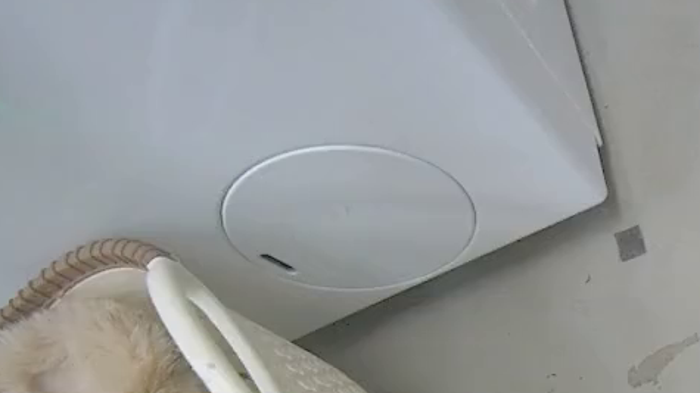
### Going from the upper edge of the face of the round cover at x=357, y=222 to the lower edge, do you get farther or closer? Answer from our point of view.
Farther.

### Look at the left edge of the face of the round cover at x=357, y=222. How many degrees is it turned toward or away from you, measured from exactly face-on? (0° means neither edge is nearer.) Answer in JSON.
{"direction": "toward", "degrees": 6}

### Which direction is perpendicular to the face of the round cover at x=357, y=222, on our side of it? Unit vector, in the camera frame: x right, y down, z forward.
(0.06, 0.78, -0.63)

